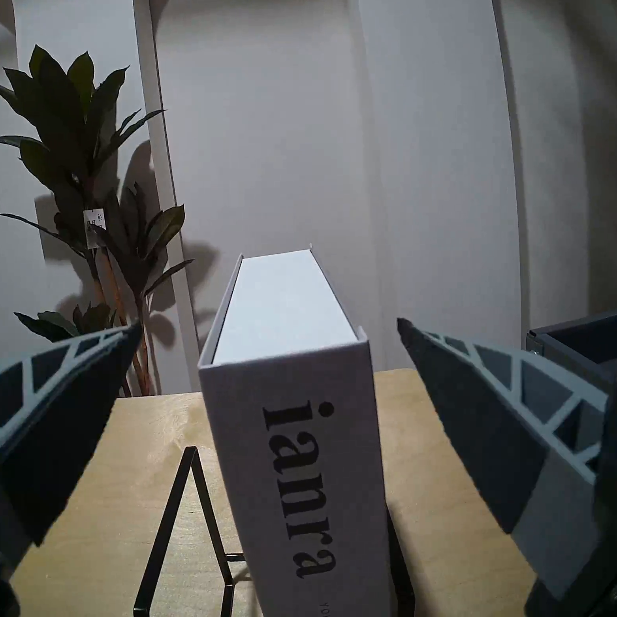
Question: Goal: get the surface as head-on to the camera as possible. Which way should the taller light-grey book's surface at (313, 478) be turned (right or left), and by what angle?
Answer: turn it 6° left

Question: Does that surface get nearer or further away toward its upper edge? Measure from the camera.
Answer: nearer

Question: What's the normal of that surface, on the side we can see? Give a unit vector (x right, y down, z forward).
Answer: [0.08, 0.33, -0.94]

